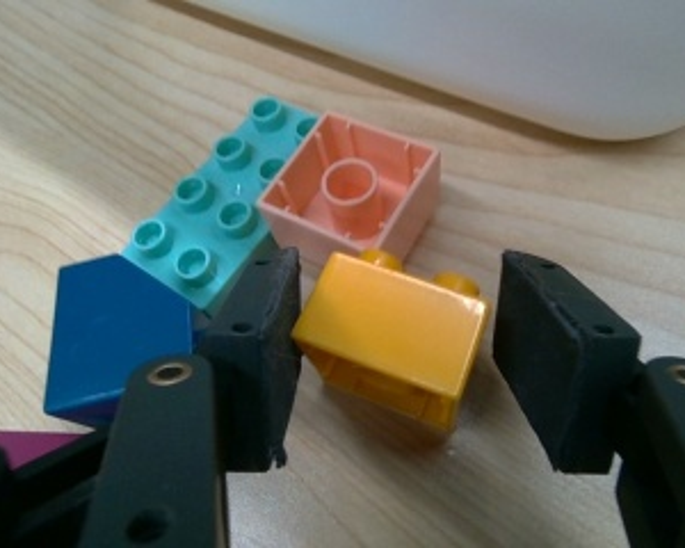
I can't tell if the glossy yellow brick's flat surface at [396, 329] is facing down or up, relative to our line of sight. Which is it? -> Up.
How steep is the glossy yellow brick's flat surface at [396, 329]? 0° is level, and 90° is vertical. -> 2 deg.
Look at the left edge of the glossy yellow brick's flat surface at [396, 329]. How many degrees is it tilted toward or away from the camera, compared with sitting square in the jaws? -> Away from the camera by 6 deg.
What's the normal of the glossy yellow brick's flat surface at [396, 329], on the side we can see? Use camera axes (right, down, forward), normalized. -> x=-0.13, y=-0.45, z=-0.89
